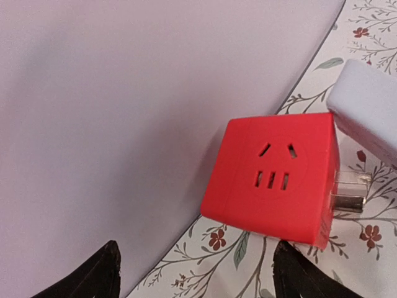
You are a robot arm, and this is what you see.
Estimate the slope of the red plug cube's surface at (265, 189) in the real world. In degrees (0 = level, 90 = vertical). 4°.
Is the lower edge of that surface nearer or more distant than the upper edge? Nearer.
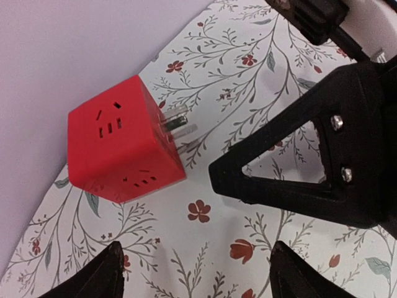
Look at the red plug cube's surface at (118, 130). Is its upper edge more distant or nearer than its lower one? More distant.
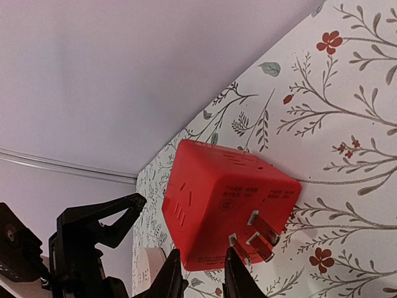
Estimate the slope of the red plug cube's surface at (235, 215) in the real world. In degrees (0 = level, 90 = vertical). 88°.
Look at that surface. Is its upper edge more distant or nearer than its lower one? Nearer.
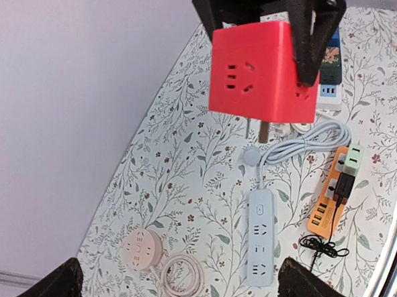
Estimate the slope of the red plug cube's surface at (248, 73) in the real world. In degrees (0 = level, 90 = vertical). 33°.
